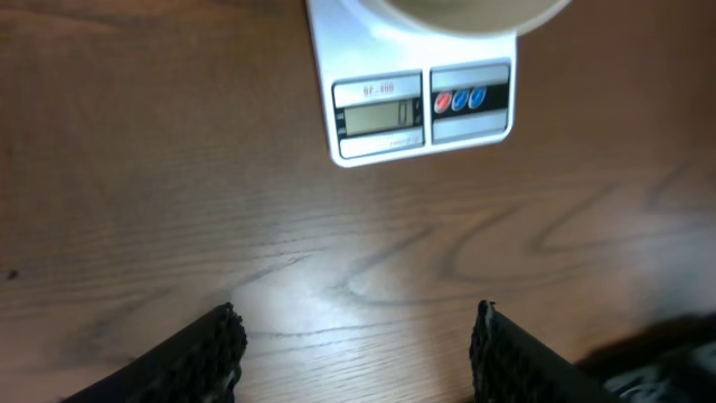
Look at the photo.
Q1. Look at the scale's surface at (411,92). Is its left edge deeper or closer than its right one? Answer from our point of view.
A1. Closer

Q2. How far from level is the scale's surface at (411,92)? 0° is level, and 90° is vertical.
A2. 5 degrees

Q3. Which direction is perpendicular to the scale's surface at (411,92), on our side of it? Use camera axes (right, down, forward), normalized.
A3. [0.24, 0.31, -0.92]

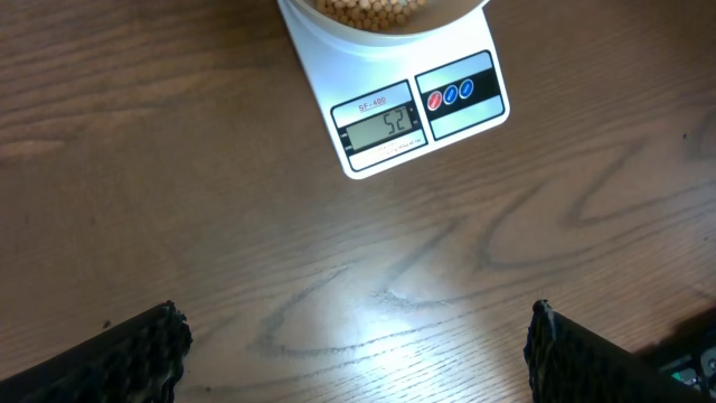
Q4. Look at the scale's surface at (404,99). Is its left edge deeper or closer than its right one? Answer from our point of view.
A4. Closer

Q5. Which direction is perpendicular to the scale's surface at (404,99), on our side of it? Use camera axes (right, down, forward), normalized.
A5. [0.13, 0.15, -0.98]

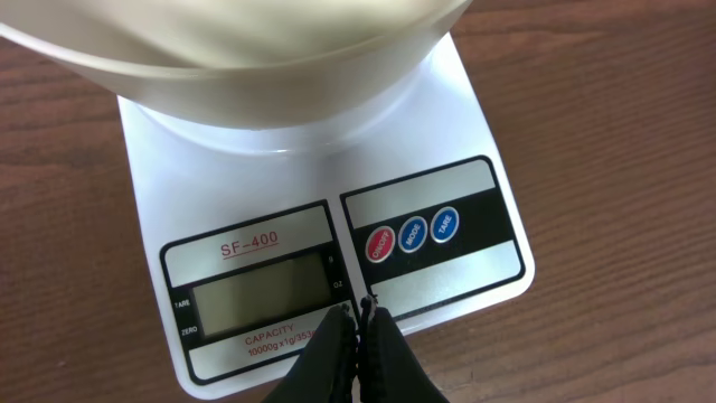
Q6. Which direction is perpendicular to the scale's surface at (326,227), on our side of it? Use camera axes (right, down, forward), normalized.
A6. [0.09, -0.15, -0.98]

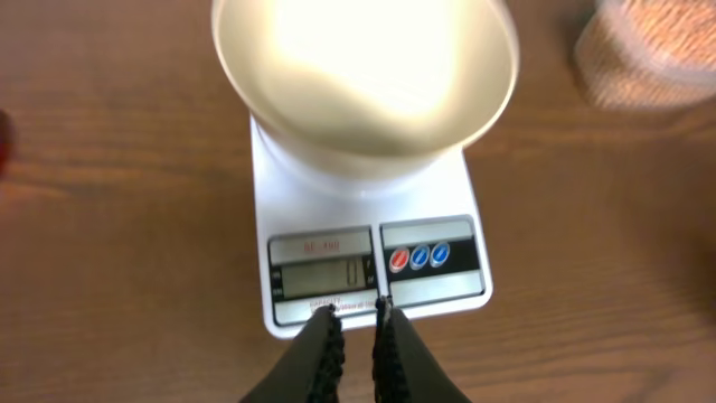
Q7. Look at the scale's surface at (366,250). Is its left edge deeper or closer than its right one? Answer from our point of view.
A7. Closer

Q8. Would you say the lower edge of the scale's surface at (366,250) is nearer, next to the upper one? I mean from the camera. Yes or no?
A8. Yes

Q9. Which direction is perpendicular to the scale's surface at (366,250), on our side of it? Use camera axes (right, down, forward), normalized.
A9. [0.16, -0.27, -0.95]

